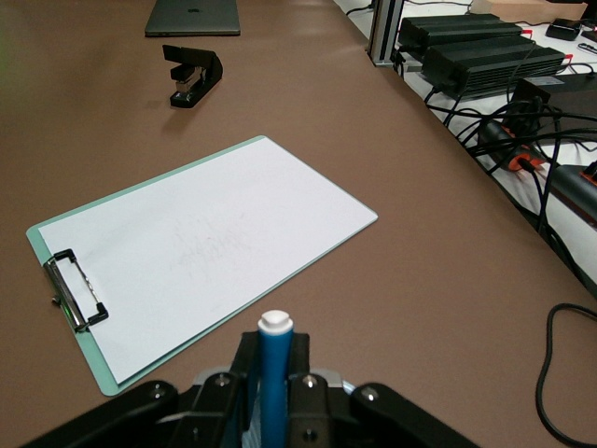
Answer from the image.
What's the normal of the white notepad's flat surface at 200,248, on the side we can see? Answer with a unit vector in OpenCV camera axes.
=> (0.05, -0.71, -0.70)
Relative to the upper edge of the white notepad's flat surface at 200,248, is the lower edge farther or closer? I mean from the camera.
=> Closer.
